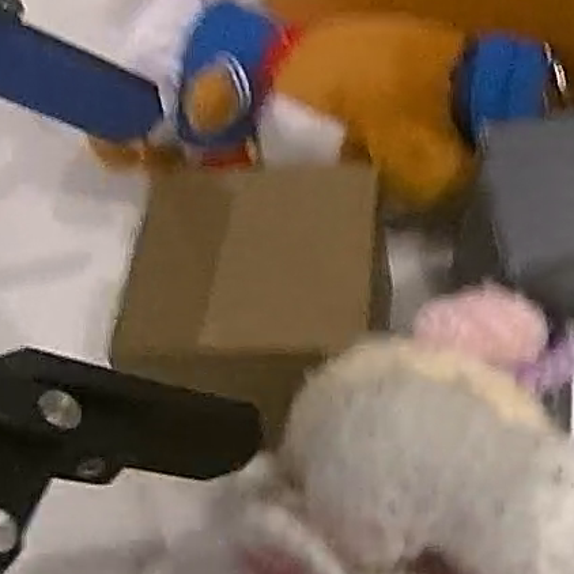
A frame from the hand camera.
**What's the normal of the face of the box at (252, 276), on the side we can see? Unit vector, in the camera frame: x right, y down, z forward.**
x=-0.13, y=-0.66, z=-0.74

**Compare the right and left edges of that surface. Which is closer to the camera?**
right

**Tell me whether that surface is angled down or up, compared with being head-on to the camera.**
up

